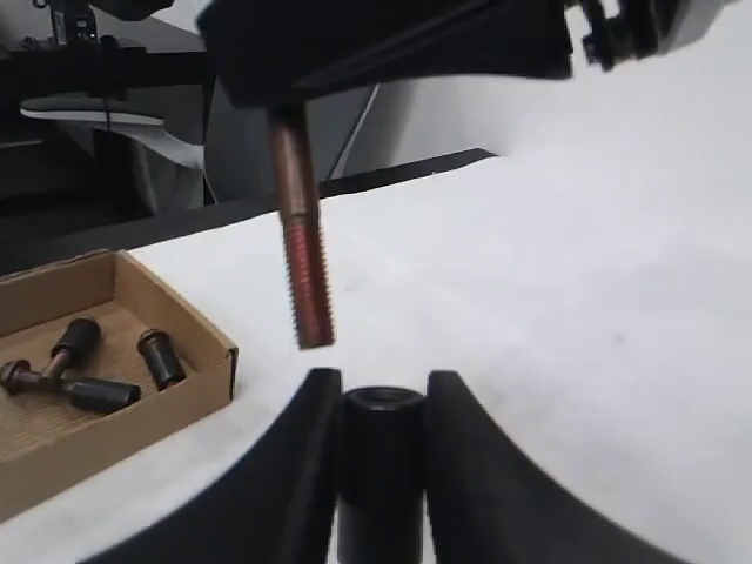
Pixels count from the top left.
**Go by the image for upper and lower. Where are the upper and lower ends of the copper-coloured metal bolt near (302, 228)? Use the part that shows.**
(285, 105) and (318, 347)

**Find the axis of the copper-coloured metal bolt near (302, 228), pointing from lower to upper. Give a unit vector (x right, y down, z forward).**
(-0.13, -0.99, -0.02)

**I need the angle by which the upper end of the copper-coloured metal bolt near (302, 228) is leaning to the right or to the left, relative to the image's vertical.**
8° left.

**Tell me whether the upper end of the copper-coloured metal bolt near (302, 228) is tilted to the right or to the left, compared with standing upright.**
Left.

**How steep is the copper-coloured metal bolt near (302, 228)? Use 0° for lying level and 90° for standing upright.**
57°.

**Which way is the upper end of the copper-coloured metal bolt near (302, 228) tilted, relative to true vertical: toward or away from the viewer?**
Away.

